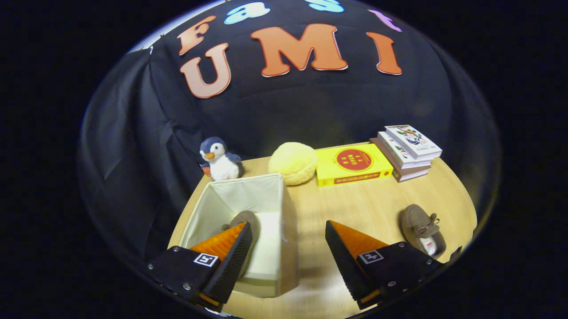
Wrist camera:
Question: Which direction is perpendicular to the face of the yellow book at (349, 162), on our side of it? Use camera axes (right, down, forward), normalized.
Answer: (-0.23, -0.78, -0.58)

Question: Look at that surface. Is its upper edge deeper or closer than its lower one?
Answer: deeper

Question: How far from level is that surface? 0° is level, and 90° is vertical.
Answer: 2°

